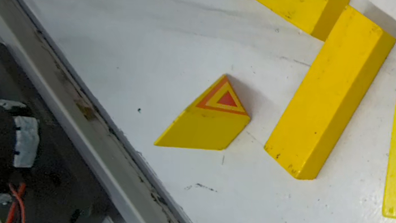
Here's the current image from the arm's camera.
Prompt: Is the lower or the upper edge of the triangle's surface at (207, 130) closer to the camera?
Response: Upper

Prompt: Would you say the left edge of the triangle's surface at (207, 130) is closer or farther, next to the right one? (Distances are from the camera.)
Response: Closer

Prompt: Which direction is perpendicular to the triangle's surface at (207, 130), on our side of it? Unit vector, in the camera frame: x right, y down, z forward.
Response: [0.32, 0.66, -0.68]

